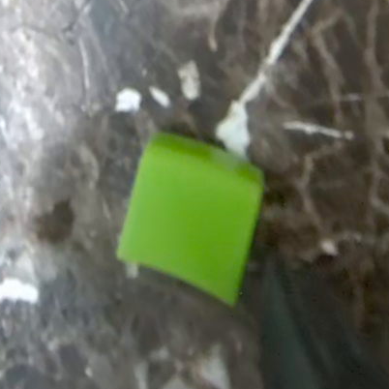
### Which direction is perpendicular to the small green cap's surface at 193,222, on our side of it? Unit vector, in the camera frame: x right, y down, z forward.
[-0.14, 0.42, -0.90]

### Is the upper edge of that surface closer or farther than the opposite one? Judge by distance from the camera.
Closer

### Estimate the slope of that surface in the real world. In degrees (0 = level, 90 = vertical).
3°

